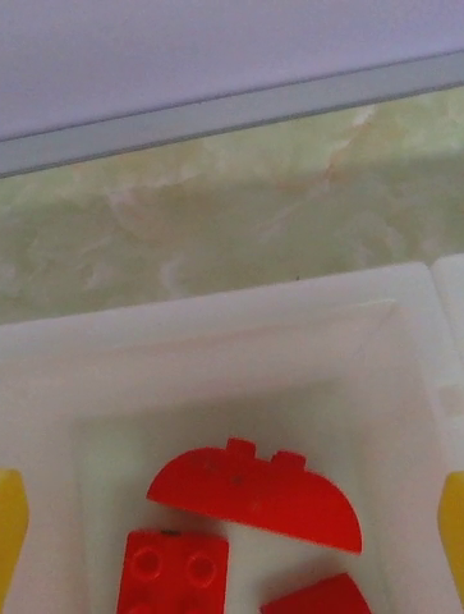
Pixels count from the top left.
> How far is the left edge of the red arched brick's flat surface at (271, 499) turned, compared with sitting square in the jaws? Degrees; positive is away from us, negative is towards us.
-2
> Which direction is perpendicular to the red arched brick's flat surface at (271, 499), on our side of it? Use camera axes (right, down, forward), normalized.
(0.03, -0.39, -0.92)
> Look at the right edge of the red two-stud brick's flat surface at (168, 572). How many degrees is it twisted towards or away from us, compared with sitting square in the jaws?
Away by 4°
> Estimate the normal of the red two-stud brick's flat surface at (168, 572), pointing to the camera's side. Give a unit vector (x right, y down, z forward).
(0.07, -0.35, -0.93)
